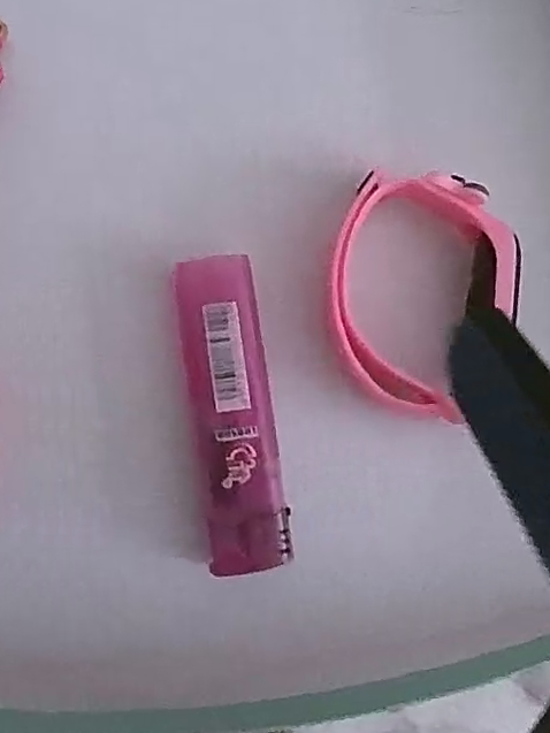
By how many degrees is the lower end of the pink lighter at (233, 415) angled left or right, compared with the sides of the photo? Right by 8 degrees
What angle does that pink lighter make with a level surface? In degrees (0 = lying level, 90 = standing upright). 1 degree
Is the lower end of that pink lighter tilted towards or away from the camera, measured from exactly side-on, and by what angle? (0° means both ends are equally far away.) Away by 3 degrees
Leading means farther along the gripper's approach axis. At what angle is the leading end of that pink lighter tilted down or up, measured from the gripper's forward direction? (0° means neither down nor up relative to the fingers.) Up by 53 degrees
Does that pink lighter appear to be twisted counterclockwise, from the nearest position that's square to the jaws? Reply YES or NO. YES
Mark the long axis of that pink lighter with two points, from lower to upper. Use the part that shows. (254, 574) and (212, 256)
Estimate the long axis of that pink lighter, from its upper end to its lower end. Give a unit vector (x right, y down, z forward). x=0.15, y=0.99, z=0.00
